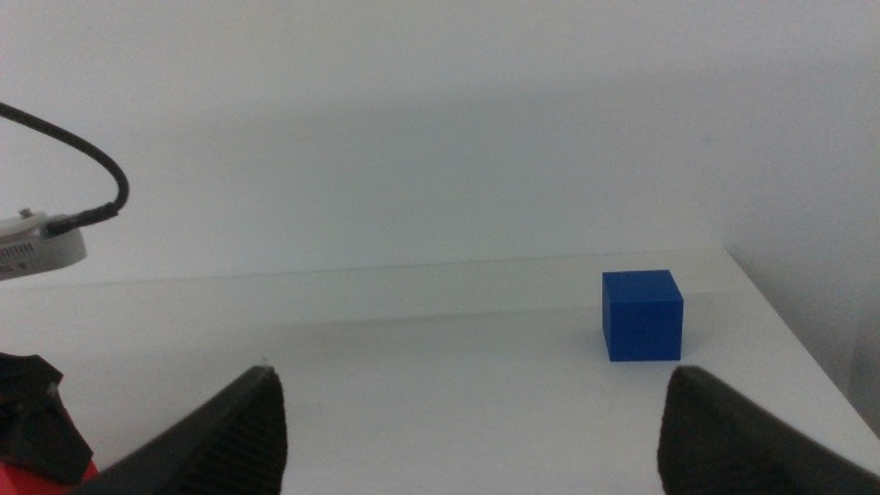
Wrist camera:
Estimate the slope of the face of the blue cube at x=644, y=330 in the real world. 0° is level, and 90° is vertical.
85 degrees
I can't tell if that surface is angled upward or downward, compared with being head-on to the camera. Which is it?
Down
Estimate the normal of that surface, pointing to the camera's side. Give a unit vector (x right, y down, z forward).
(-0.14, 0.47, -0.87)
